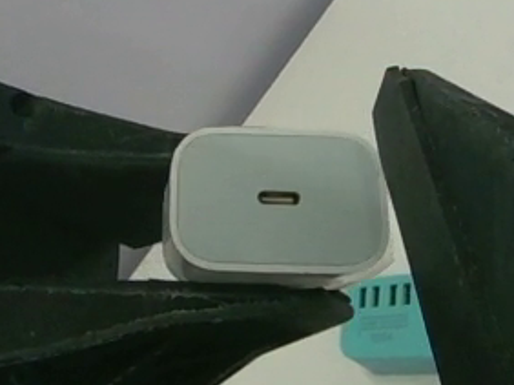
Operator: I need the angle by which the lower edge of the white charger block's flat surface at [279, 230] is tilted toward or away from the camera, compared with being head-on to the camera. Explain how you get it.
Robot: Normal (right, down, forward): x=0.12, y=-0.14, z=-0.98
Result: 5 degrees toward the camera
